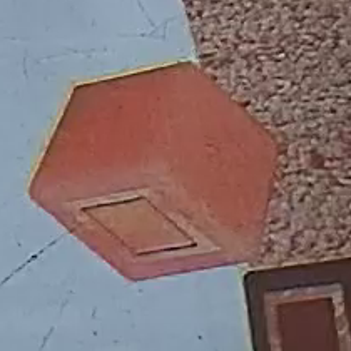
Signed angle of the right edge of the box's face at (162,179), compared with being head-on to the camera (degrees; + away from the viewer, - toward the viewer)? 10
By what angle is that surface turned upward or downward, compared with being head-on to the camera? 29° up
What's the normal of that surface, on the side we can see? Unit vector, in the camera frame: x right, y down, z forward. (0.16, -0.48, -0.86)
